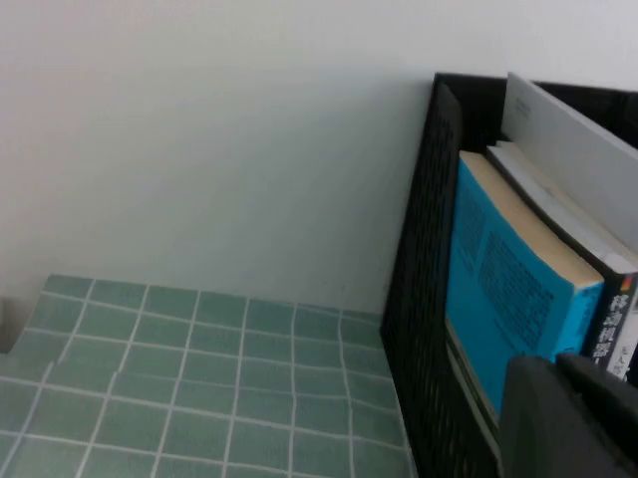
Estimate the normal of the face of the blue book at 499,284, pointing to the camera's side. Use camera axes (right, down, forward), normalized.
[-0.99, -0.01, -0.17]
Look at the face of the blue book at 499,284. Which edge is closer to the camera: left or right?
right
